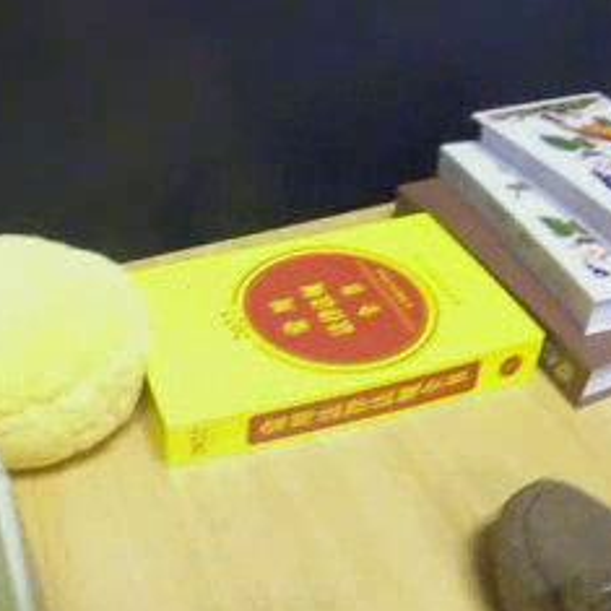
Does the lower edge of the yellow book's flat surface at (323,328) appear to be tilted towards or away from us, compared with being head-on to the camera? towards
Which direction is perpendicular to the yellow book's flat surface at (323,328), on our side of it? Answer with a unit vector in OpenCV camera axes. x=0.04, y=-0.79, z=-0.61
